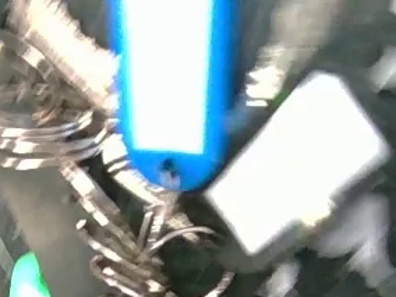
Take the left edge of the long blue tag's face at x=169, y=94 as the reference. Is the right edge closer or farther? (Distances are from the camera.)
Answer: Closer
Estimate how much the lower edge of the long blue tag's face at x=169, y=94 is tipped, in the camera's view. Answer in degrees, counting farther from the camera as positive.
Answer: 10
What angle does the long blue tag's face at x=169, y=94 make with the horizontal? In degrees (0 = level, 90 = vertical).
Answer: 8°
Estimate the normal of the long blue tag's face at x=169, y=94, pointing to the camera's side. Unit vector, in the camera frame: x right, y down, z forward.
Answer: [-0.40, 0.22, -0.89]
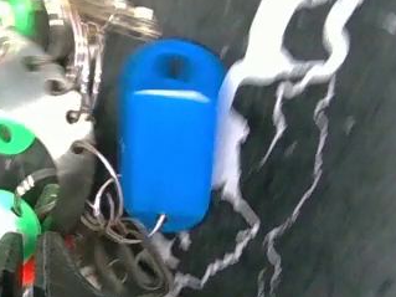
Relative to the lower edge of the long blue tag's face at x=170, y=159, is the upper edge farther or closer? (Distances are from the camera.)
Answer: Closer
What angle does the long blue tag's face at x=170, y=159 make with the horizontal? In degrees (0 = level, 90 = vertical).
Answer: 8°
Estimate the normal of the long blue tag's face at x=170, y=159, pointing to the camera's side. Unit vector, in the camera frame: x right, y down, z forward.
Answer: [-0.12, 0.41, -0.91]
